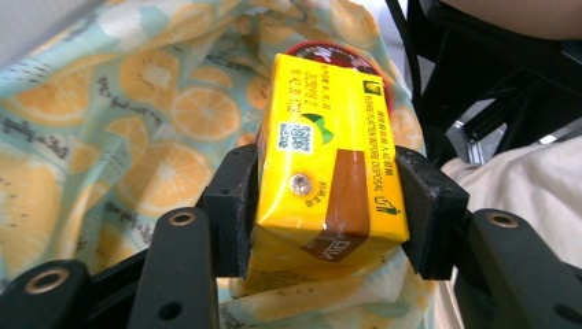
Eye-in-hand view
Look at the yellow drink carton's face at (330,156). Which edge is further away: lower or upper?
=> upper
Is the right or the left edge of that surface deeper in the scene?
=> right
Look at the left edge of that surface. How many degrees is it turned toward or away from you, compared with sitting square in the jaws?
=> toward by 13 deg
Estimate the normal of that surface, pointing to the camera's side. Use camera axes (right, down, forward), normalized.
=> (0.22, -0.51, -0.83)
